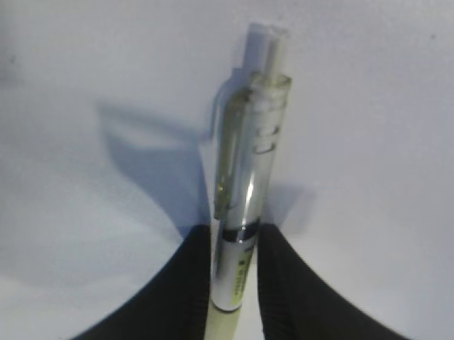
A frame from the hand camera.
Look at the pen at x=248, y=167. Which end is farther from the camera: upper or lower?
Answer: the lower end
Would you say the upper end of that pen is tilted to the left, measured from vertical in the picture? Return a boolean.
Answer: false
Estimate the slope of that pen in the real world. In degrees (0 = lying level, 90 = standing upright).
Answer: 2 degrees
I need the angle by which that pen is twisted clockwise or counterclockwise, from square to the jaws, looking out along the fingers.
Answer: clockwise by 7 degrees
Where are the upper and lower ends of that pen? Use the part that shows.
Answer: x=274, y=26 and x=221, y=310
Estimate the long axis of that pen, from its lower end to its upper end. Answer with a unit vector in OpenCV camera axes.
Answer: (0.13, -0.86, -0.49)
